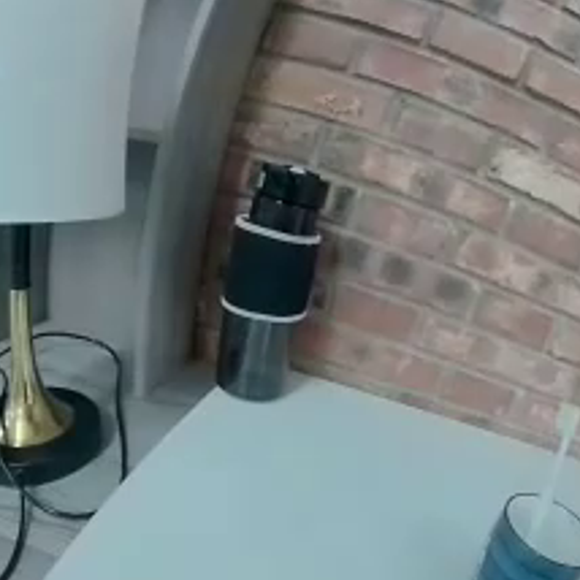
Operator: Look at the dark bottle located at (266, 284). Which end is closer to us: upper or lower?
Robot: Upper.
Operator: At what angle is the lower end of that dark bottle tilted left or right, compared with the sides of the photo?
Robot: Left by 13 deg.
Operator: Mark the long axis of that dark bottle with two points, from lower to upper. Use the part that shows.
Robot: (244, 399) and (299, 165)
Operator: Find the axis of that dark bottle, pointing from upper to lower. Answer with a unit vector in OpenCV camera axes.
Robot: [-0.24, 0.94, 0.23]
